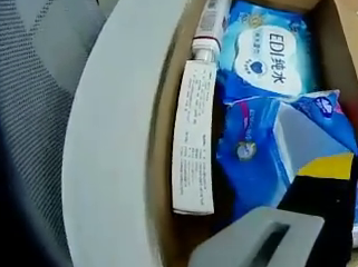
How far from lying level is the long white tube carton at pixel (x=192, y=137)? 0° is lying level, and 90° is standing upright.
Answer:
1°.
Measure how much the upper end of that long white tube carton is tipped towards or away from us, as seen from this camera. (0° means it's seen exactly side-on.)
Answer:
Away by 21°.
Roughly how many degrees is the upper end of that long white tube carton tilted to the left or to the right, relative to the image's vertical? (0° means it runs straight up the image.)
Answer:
Right by 1°.
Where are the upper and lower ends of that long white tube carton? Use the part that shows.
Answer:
(x=200, y=60) and (x=196, y=215)
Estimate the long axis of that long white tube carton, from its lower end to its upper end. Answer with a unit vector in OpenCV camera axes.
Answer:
[0.12, -0.94, 0.33]
